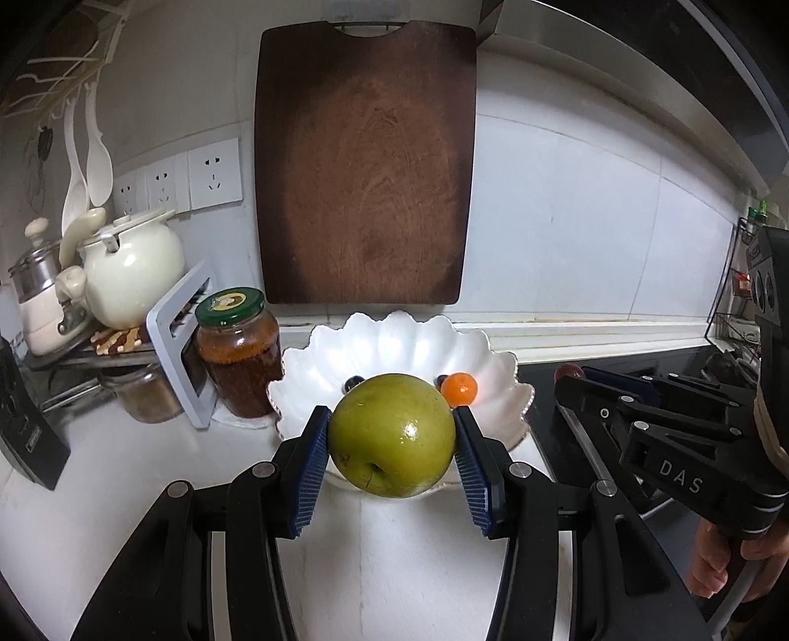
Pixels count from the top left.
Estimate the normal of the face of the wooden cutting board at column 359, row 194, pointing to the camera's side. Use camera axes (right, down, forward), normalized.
[0.06, 0.47, -0.88]
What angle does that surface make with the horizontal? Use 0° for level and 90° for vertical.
88 degrees.
